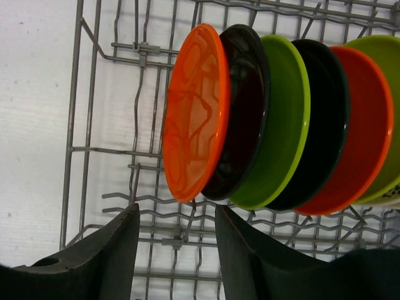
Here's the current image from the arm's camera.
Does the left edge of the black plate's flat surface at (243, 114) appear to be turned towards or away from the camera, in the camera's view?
Away.
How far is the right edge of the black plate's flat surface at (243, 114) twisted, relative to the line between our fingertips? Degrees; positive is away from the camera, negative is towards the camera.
-67
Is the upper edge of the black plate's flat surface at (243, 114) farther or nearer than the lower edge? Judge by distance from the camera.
Farther.
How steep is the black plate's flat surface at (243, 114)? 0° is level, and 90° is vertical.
71 degrees.
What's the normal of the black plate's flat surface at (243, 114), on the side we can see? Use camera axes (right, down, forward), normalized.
(-0.89, -0.07, -0.45)
